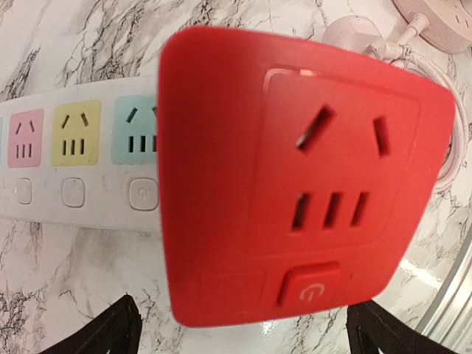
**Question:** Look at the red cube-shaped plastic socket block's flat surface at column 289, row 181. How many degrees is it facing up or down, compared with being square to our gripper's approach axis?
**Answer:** 0 degrees

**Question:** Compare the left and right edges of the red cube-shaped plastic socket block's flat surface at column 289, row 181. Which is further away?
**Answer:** the right edge

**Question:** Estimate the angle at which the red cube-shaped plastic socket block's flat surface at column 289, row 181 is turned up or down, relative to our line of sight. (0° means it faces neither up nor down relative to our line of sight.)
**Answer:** down by 26 degrees

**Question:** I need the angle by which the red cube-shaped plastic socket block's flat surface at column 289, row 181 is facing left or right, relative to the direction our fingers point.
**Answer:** right by 11 degrees

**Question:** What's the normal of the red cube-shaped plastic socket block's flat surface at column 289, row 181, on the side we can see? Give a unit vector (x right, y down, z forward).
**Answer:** [0.16, 0.39, -0.91]

